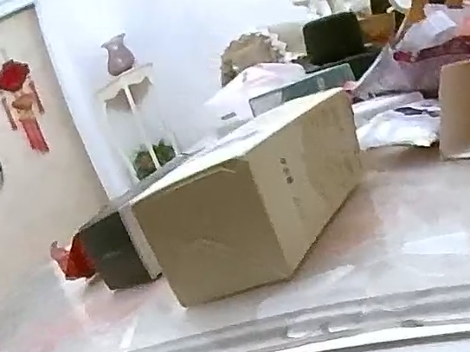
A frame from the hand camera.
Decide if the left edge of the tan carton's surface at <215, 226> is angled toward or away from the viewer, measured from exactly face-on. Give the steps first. Normal (right, down, forward): (-0.38, 0.37, -0.85)
Result: Away
